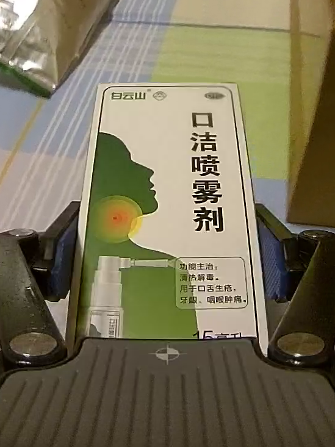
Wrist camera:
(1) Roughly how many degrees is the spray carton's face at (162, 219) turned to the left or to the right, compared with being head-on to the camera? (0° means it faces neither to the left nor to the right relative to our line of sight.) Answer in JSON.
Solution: {"direction": "left", "degrees": 1}
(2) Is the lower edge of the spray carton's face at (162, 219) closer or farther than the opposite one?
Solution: Closer.
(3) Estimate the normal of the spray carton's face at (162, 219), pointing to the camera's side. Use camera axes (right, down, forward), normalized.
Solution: x=0.00, y=-0.50, z=-0.87
